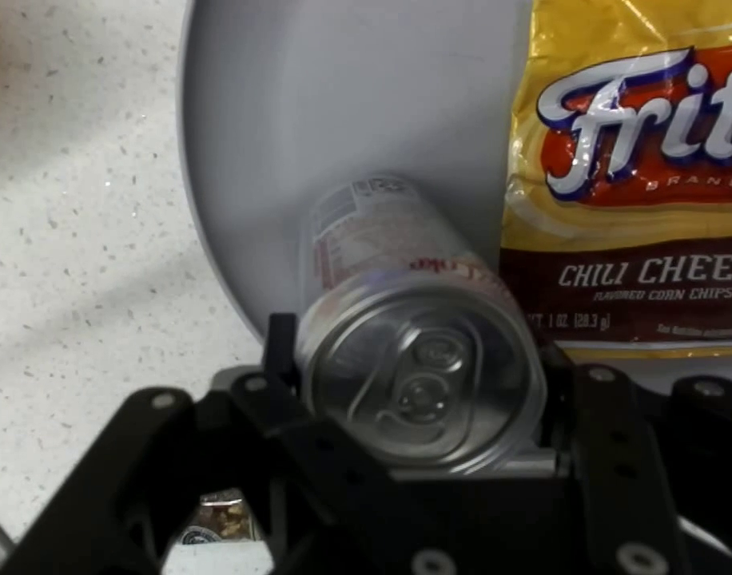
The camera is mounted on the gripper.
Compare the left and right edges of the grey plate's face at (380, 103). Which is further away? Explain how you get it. Normal (right, down, forward): (0.12, 0.33, -0.94)
Result: right
